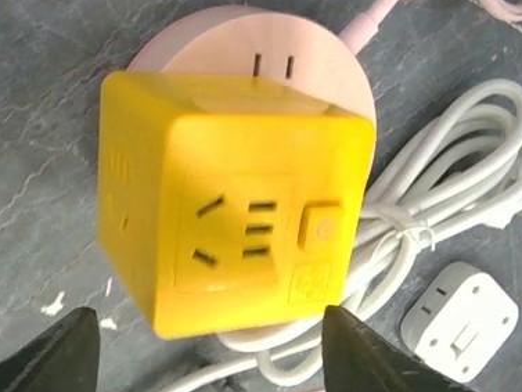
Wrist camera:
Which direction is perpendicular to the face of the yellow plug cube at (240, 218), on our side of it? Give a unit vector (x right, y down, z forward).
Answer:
(0.45, 0.32, -0.83)
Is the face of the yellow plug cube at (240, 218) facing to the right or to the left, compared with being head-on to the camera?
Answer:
To the right
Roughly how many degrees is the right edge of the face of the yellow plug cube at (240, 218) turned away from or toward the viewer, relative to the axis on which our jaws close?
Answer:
Away from the viewer by 22°
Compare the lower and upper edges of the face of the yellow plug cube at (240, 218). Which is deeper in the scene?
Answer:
The lower edge
